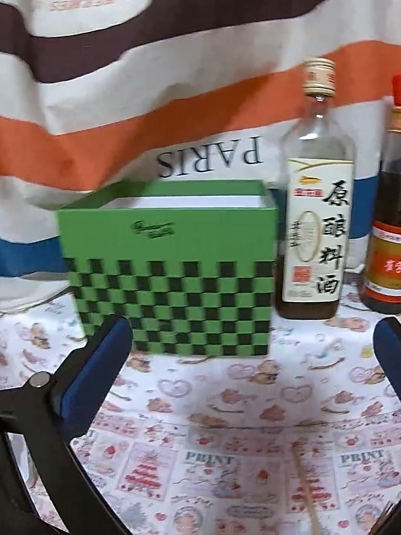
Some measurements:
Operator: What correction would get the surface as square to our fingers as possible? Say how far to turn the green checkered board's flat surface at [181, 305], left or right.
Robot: turn it 1° left
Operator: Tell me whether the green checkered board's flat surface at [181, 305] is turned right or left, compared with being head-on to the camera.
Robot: left
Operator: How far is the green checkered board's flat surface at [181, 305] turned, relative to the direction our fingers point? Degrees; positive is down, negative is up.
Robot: 4
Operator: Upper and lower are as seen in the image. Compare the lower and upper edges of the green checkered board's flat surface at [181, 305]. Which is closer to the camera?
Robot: the upper edge
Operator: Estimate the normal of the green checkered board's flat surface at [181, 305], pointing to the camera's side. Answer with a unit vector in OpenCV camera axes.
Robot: x=-0.12, y=0.43, z=-0.89
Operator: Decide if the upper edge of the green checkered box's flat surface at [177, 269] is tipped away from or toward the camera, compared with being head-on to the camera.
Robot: toward the camera
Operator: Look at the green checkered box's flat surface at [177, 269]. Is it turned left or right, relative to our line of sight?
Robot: left
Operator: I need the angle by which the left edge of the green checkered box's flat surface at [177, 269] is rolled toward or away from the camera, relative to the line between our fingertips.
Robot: 1° toward the camera
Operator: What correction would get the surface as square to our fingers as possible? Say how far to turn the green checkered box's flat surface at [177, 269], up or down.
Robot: turn it 4° up
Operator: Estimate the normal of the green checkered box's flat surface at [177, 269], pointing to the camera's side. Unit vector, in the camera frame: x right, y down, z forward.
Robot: x=-0.13, y=0.43, z=-0.89
